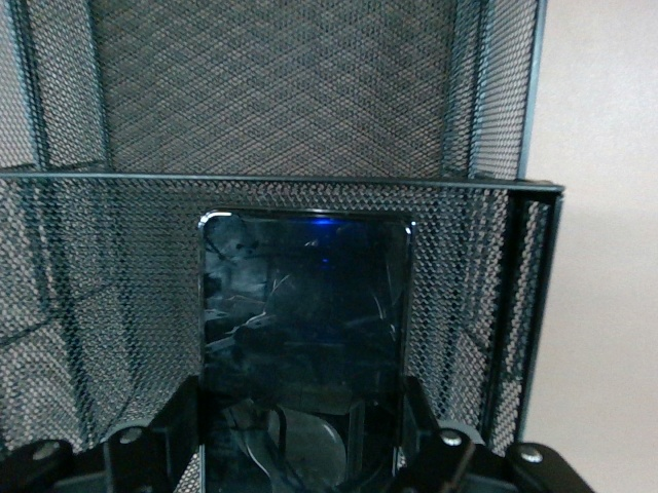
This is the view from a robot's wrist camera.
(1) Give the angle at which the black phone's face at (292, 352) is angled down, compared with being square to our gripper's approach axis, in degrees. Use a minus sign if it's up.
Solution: 0
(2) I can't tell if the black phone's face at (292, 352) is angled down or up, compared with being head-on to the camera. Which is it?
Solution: Down.
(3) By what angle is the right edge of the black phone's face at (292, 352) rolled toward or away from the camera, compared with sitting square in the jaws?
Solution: 0 degrees.
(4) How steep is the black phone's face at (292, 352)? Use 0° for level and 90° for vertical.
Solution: 8 degrees.
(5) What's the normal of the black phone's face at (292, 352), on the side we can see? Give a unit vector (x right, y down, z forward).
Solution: (0.00, 0.11, -0.99)
